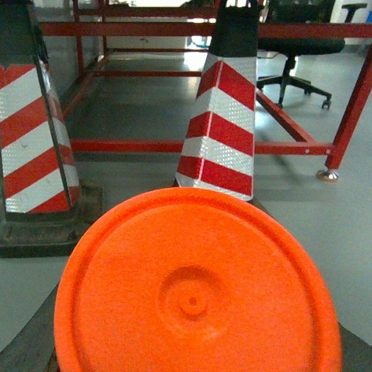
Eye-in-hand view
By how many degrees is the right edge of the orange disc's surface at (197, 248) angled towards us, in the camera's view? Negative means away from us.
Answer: -8
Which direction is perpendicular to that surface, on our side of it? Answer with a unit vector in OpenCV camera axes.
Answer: (0.11, -0.16, -0.98)
